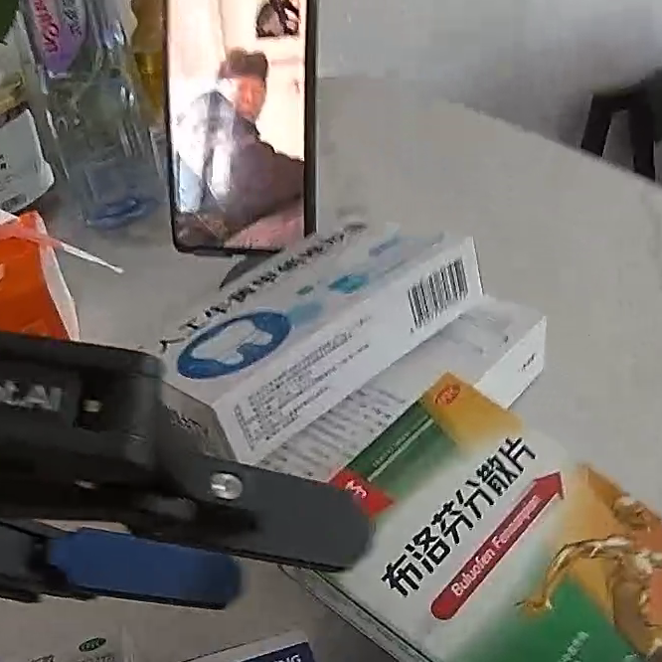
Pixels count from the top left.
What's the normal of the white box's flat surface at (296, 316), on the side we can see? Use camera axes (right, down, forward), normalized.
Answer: (-0.28, -0.85, -0.45)
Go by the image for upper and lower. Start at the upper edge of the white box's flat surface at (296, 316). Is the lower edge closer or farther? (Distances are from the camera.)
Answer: Closer.
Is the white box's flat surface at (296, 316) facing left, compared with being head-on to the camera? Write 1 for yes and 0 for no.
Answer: 1
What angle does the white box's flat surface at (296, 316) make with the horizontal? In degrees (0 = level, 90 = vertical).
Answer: 11 degrees.
